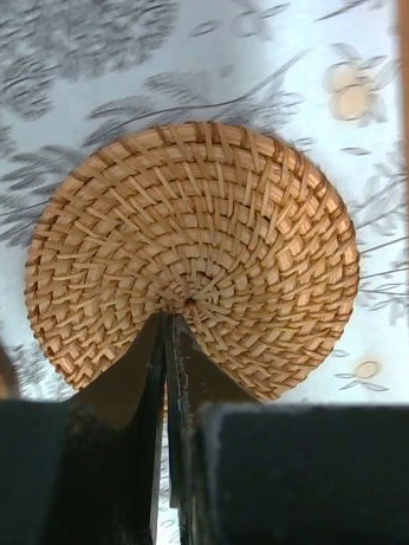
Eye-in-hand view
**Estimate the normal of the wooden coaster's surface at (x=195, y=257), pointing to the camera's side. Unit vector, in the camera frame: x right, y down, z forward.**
x=0.09, y=0.40, z=-0.91

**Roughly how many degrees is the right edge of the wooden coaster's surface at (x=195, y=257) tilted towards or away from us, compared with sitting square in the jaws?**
away by 2 deg

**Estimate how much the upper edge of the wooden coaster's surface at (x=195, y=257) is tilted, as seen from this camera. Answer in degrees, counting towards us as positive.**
22

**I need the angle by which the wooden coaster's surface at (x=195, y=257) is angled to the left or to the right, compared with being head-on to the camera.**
right by 5 deg

